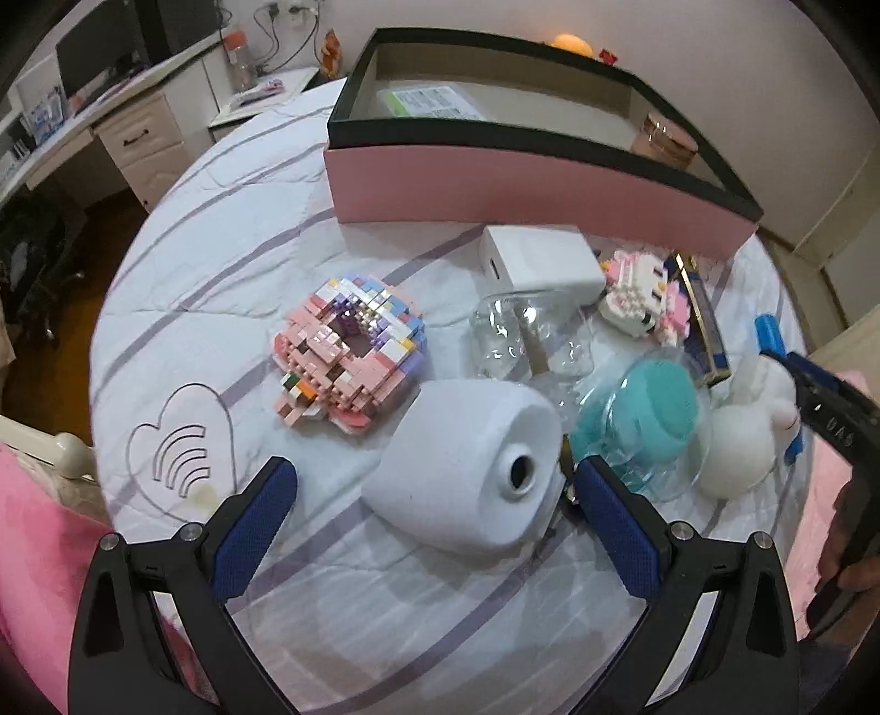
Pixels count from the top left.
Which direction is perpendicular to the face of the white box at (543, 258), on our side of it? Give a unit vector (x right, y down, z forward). [0.10, -0.39, -0.91]
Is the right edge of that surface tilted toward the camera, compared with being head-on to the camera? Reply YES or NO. NO
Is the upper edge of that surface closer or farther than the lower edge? Farther.
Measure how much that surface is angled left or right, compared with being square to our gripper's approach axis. 5° right.
